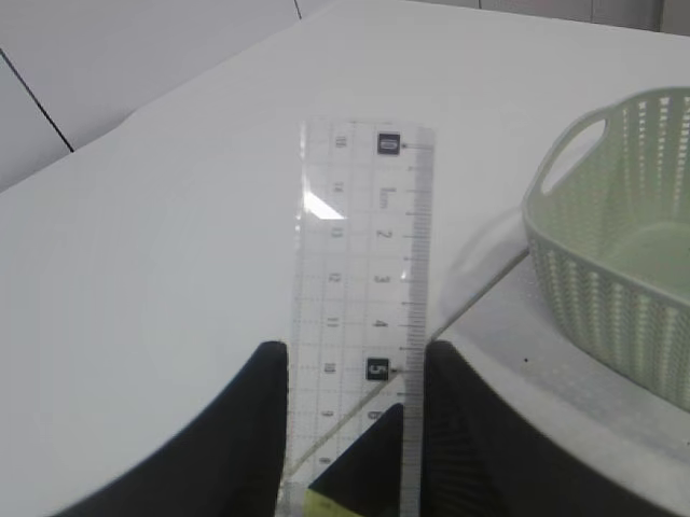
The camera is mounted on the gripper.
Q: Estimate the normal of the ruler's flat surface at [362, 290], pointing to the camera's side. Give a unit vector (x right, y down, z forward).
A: x=-0.01, y=0.10, z=-0.99
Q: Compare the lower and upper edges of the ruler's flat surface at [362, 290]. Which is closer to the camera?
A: the upper edge
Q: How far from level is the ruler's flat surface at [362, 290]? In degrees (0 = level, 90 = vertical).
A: 53°
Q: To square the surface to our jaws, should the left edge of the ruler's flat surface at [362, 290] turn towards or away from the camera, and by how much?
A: 0°
